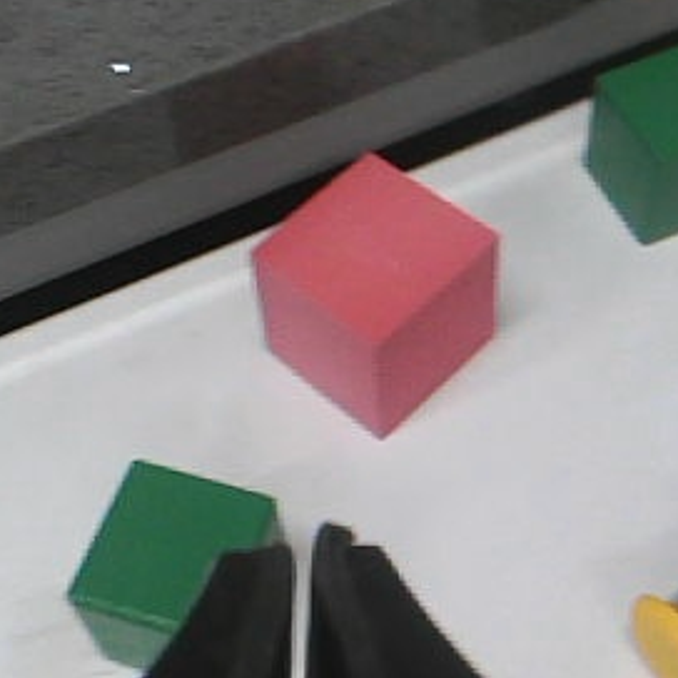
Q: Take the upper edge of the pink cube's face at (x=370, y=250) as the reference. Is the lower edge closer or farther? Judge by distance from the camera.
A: closer
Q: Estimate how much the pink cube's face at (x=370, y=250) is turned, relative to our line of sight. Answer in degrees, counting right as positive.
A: -5
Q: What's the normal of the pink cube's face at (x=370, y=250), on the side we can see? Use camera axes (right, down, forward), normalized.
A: x=-0.09, y=-0.57, z=-0.81
